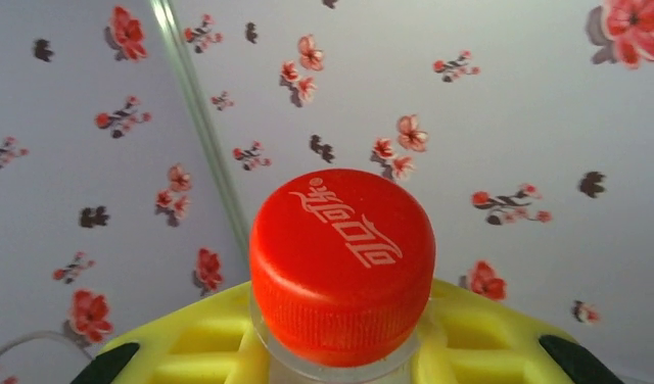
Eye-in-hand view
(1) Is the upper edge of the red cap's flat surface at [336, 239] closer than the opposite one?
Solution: Nope.
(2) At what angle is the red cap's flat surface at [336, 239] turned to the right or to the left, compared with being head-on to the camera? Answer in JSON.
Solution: {"direction": "right", "degrees": 2}
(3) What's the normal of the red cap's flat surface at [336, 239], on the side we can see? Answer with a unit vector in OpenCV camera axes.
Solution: [0.01, -0.74, -0.67]
